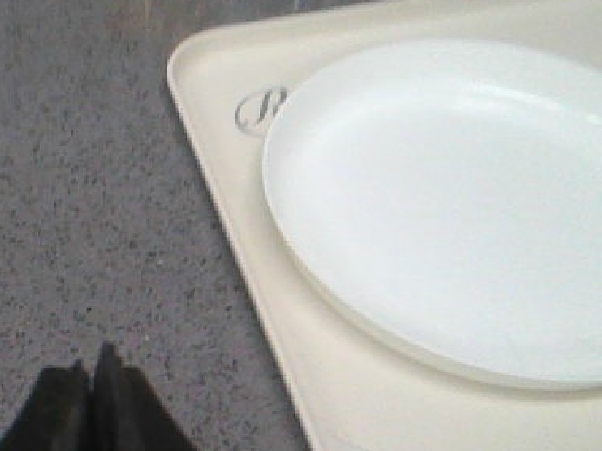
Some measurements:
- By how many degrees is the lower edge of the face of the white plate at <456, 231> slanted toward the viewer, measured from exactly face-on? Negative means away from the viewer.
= 44
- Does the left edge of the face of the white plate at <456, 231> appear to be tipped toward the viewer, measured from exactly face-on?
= Yep
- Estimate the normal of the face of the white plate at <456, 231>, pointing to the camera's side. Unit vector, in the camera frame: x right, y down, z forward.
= [0.14, -0.68, -0.72]
